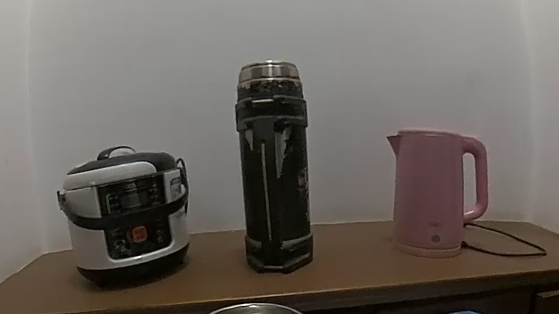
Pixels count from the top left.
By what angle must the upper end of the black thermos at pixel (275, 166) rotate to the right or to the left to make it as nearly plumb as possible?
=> Turn it to the right by 1°.
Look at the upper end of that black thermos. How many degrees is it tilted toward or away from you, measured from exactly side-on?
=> Toward me by 2°.
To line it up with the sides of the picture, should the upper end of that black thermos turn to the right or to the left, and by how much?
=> Turn it to the right by 4°.
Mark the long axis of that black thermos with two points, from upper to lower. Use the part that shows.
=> (267, 61) and (283, 273)
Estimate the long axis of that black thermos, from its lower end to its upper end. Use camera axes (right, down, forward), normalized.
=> (-0.07, -1.00, -0.01)
